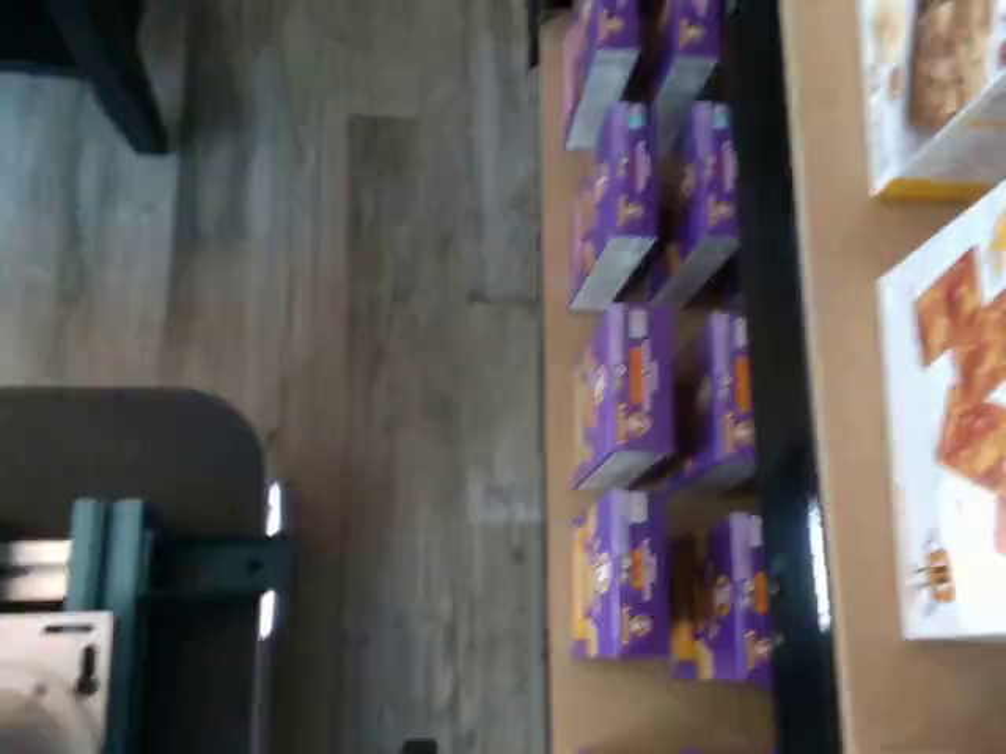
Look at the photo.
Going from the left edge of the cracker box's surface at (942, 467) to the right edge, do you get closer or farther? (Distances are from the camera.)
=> closer
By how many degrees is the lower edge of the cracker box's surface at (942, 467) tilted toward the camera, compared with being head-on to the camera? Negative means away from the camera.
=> 3
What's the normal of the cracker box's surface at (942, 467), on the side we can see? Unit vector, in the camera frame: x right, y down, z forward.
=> [-1.00, -0.05, -0.08]
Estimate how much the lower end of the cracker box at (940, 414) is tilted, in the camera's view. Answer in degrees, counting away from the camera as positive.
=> -8
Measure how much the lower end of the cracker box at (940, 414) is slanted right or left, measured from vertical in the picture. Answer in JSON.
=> {"direction": "right", "degrees": 1}
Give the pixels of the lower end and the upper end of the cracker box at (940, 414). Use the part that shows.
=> (943, 641) and (937, 190)
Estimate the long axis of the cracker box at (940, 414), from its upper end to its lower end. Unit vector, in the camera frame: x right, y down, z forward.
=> [-0.05, 0.99, -0.16]
